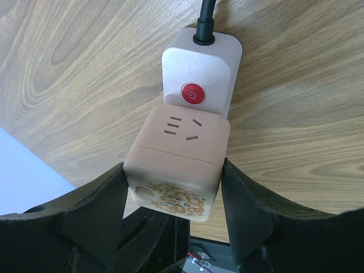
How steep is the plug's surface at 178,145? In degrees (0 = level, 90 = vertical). 89°
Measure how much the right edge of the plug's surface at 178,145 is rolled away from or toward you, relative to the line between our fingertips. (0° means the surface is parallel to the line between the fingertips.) 0°
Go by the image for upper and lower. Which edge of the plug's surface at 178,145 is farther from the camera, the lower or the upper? upper
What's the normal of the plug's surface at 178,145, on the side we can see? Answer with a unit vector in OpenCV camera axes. x=-0.02, y=-0.64, z=-0.77
